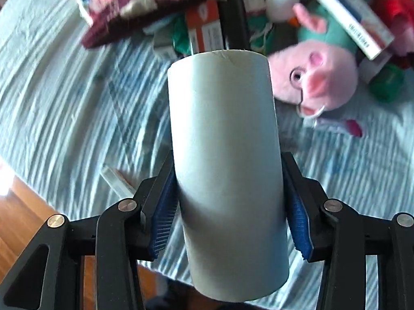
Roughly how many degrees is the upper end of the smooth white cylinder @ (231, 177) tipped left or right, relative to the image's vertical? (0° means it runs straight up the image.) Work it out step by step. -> Ends: upper (220, 50); lower (242, 301)
Result: left by 5°
